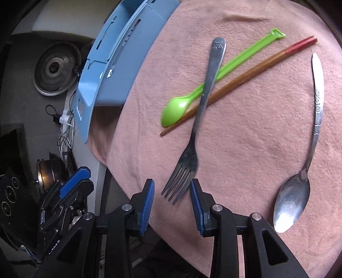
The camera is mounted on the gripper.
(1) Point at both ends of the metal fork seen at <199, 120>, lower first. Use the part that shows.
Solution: <172, 204> and <219, 37>
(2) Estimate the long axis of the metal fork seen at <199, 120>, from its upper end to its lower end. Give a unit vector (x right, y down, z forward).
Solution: x=-0.25, y=0.95, z=0.20
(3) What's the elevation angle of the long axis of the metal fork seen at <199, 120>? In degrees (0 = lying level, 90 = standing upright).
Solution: 0 degrees
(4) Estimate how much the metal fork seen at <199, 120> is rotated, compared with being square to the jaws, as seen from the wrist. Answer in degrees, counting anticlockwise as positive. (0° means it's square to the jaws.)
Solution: -14
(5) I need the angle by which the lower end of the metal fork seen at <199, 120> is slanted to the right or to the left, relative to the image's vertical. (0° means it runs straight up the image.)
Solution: to the left by 15 degrees
